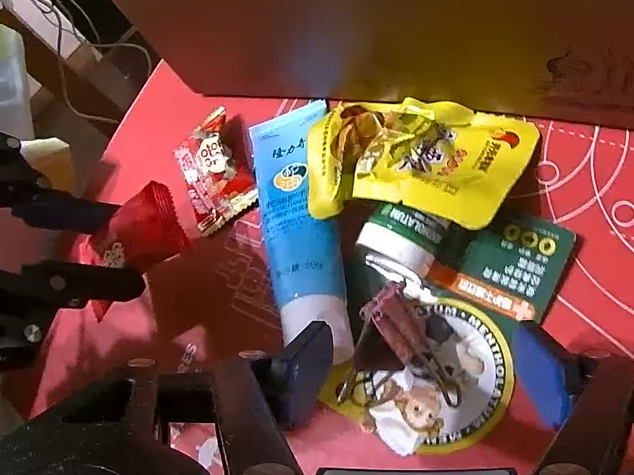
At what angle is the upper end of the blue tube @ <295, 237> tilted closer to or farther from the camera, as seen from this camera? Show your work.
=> Ends: upper <269, 108>; lower <326, 365>
Axis, lower to upper (right, down, forward): [-0.20, -0.75, 0.63]
Result: Farther from the camera by 43°.
